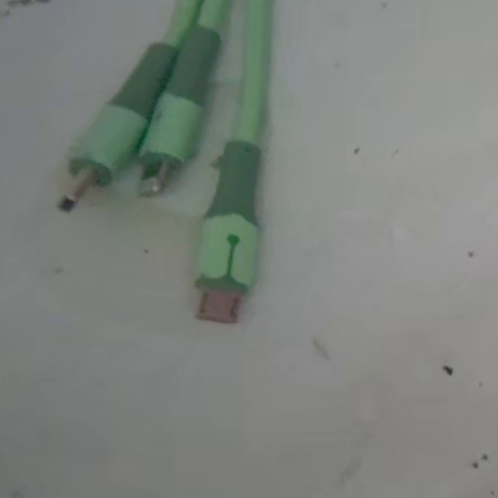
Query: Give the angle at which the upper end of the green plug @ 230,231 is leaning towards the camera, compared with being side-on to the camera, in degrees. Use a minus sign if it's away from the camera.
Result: -23
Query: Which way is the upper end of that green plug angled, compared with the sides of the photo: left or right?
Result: right
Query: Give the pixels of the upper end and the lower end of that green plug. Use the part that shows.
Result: 244,141 and 217,322
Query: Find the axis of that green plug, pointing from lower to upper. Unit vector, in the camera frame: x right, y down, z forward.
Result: x=0.11, y=-0.92, z=0.38
